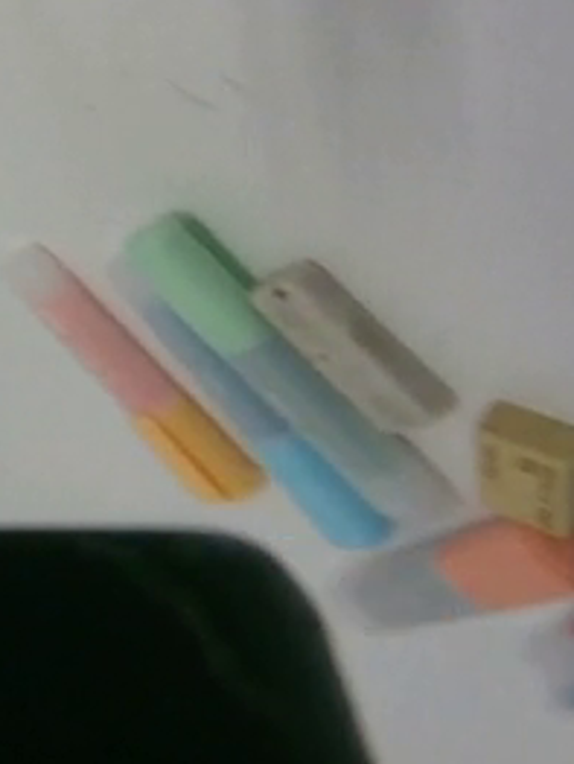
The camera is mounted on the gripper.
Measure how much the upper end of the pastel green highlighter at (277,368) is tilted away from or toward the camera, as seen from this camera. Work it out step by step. Ends: upper (141,230); lower (432,524)
Axis, lower to upper (right, down, forward): x=-0.62, y=-0.70, z=-0.35
Result: 21 deg toward the camera
